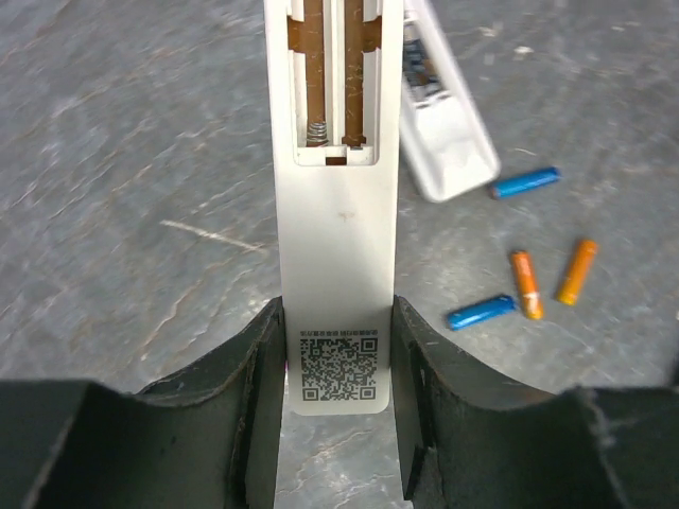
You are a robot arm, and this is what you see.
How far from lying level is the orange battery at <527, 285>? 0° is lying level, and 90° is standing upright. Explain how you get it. Ends: upper <519, 251>; lower <535, 320>
Axis, lower to upper (right, down, forward): (-0.23, -0.97, 0.01)
Up: (0.01, 0.00, -1.00)
Result: 1°
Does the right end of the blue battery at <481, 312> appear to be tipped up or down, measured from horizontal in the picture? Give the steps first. Ends: right <514, 300>; left <449, 323>
Result: Up
